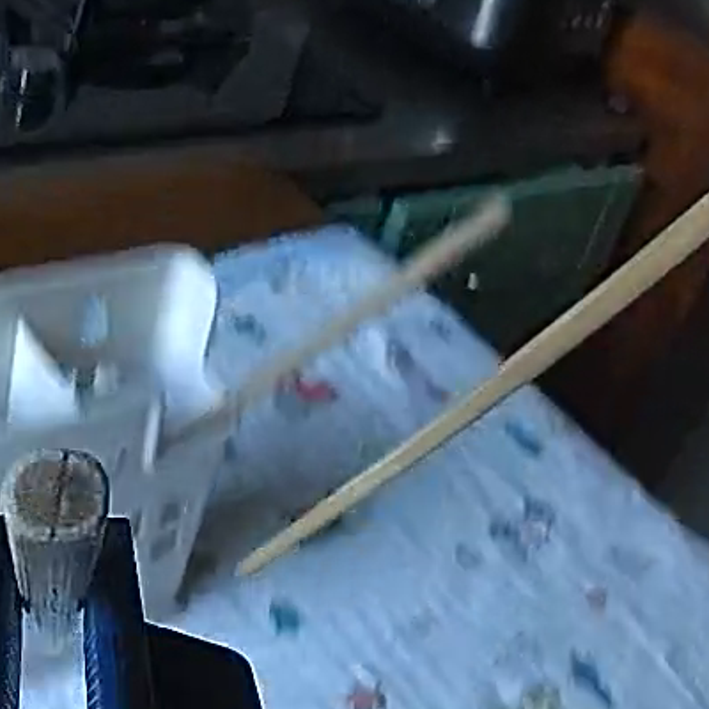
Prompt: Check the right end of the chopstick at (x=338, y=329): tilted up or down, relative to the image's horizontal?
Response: Up.

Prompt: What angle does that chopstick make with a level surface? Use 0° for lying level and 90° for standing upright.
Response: 59°.

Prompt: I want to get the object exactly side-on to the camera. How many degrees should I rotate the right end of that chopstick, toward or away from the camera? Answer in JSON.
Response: {"turn": "away", "degrees": 33}

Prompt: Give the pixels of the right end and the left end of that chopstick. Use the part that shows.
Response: (x=511, y=205) and (x=160, y=449)

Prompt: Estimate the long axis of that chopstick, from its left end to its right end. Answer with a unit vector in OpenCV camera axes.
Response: x=0.71, y=-0.47, z=-0.52

